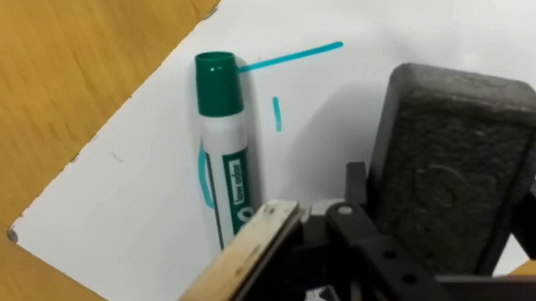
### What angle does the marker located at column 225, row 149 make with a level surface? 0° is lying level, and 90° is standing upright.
1 degree.

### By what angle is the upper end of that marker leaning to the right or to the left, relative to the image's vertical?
7 degrees to the left.

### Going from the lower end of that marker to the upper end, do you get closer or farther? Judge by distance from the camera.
Closer.

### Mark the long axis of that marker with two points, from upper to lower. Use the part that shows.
column 214, row 51 and column 236, row 246

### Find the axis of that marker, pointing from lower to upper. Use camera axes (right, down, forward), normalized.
x=-0.07, y=-0.92, z=-0.38

